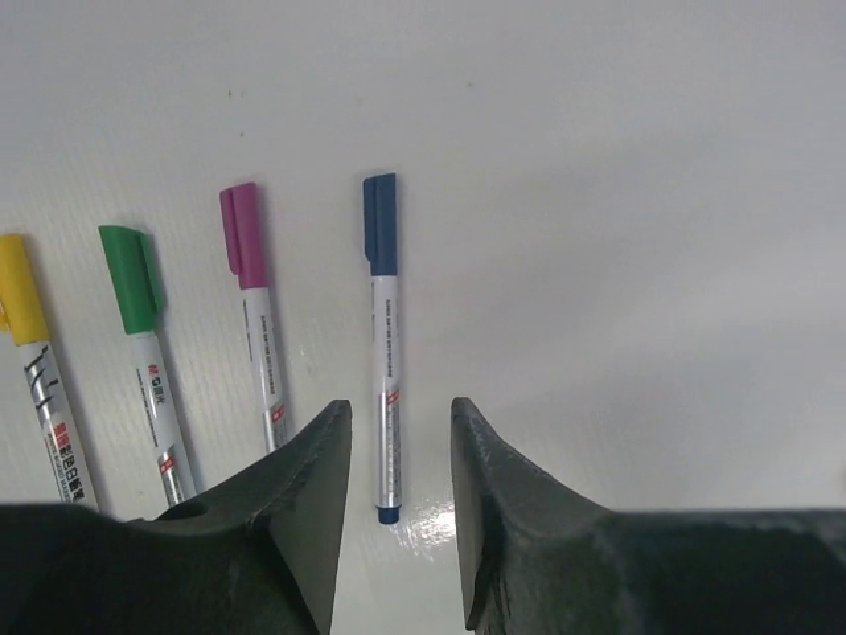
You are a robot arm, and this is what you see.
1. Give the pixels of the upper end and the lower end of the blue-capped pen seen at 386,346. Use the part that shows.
379,174 and 393,524
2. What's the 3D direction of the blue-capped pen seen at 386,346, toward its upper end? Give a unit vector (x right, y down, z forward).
x=-0.03, y=-1.00, z=-0.08
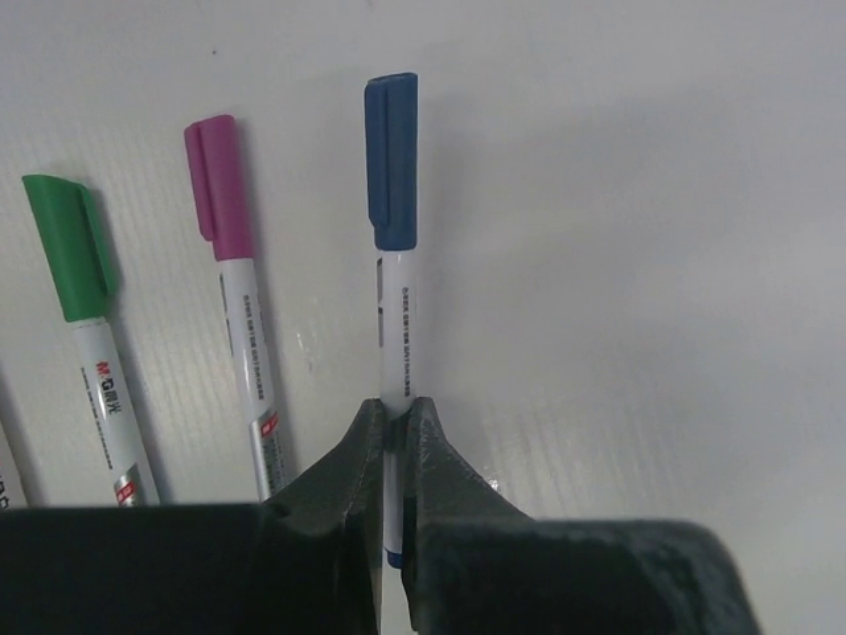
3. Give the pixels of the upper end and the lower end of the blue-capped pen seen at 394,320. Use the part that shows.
393,72 and 396,566
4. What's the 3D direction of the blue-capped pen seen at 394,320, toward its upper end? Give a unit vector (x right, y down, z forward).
x=0.01, y=-0.96, z=-0.28
